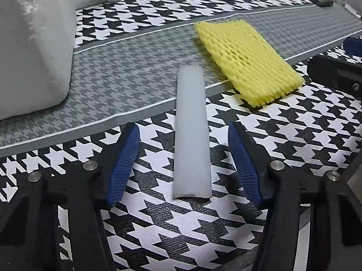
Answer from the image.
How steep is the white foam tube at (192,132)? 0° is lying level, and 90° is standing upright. 1°
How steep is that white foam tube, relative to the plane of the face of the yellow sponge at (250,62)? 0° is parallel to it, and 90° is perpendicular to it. 0°
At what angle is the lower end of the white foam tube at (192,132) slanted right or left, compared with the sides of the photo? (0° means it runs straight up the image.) Right by 1°
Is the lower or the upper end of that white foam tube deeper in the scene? The upper end
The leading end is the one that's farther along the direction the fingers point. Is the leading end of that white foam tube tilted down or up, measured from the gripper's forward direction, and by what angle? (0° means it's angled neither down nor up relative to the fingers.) Up by 30°
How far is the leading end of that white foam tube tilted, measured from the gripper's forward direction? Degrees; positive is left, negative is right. 0
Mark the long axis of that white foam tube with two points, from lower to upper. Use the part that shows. (193,199) and (190,65)
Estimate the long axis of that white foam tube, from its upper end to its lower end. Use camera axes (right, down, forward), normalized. (-0.01, 0.89, -0.45)
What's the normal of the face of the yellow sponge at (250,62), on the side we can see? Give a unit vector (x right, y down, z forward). (0.06, -0.45, -0.89)
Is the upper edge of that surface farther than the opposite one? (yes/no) Yes
